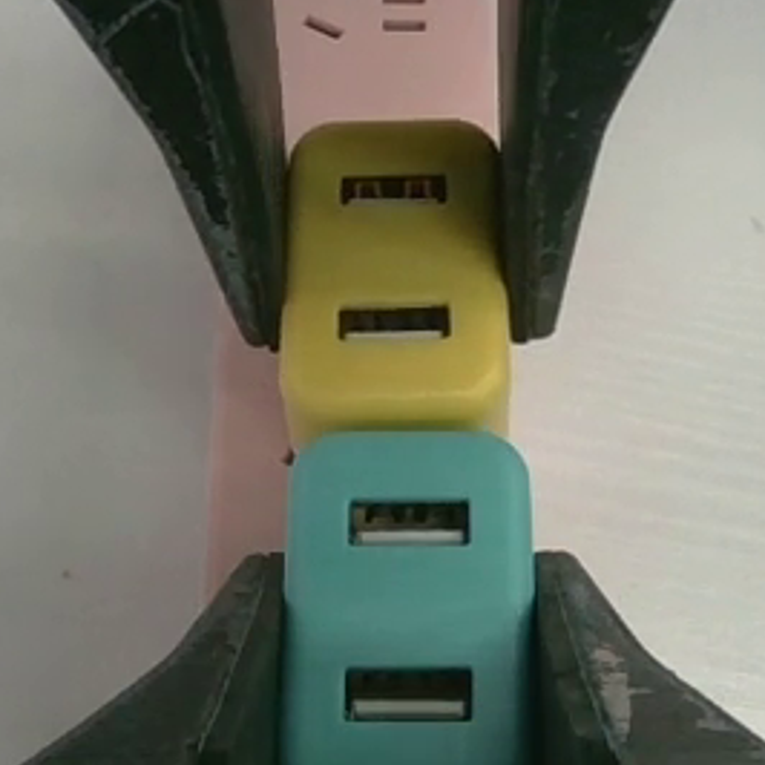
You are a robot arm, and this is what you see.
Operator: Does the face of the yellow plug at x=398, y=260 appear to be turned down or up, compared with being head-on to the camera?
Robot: up
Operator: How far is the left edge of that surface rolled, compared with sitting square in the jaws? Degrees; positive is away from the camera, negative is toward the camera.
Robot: 1
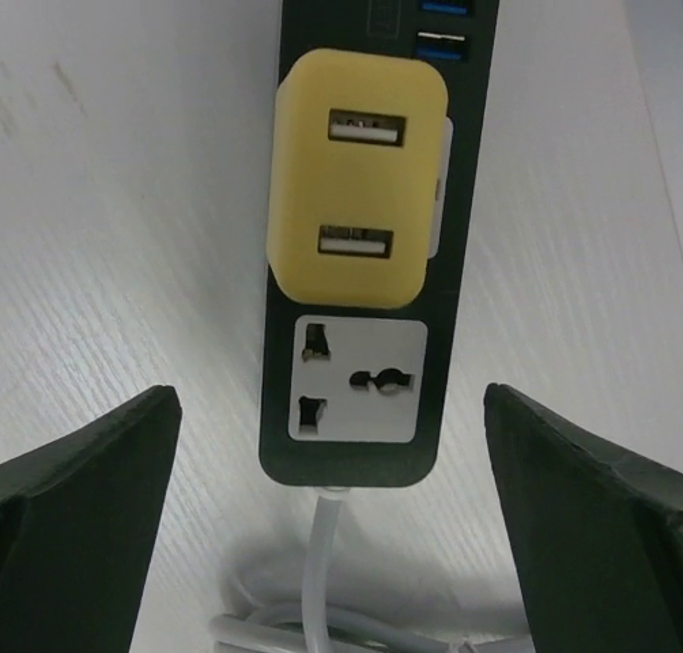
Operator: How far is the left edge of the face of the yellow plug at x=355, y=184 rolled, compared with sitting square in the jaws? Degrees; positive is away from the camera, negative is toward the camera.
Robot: -7
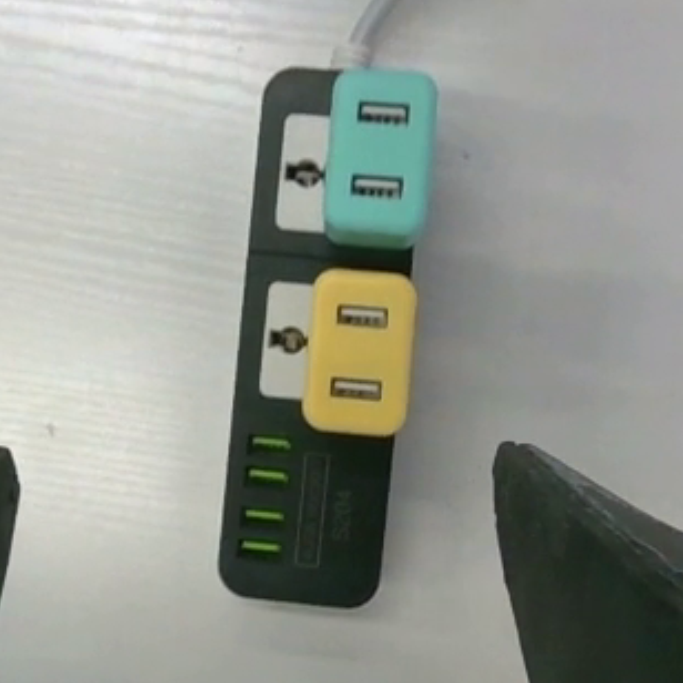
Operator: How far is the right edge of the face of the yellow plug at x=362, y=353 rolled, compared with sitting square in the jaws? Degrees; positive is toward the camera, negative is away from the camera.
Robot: 5
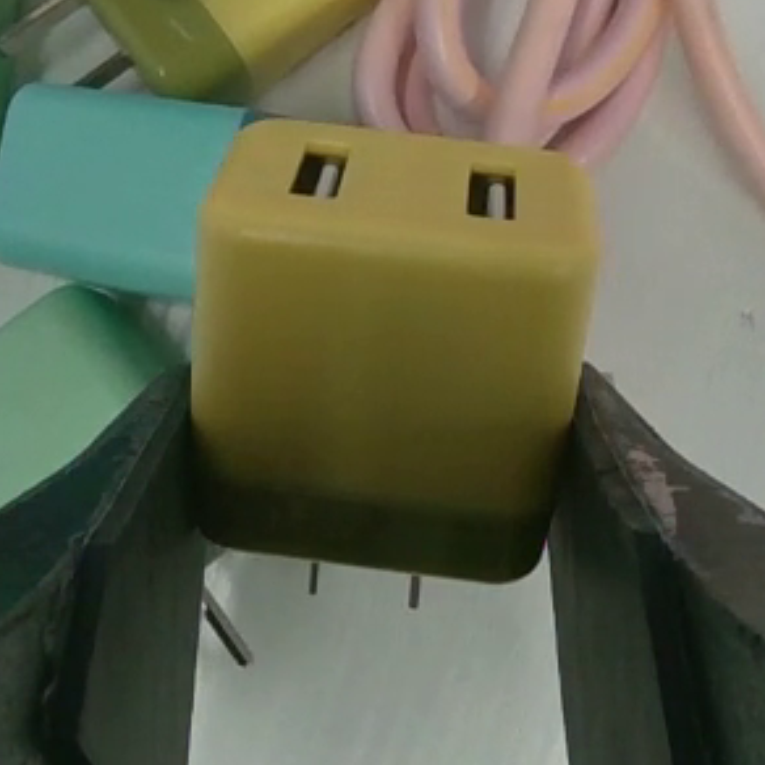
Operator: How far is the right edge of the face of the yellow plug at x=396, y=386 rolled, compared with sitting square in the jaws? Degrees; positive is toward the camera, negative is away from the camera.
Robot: 5
